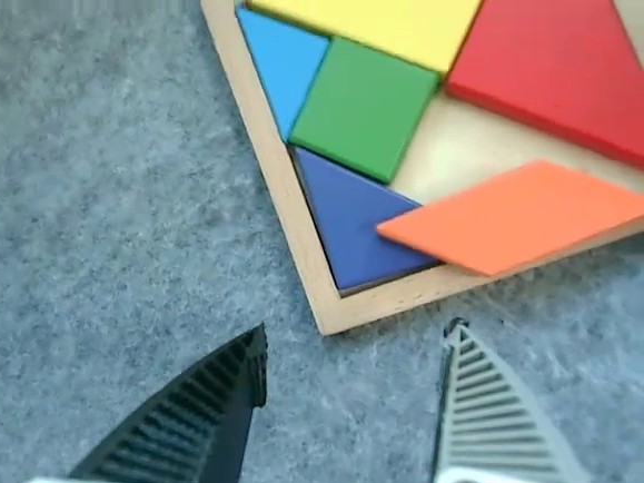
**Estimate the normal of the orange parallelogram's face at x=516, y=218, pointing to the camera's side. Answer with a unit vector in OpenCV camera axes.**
[-0.14, -0.13, -0.98]

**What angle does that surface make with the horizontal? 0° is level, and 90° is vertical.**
3°

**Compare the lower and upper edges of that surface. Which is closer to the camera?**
Lower

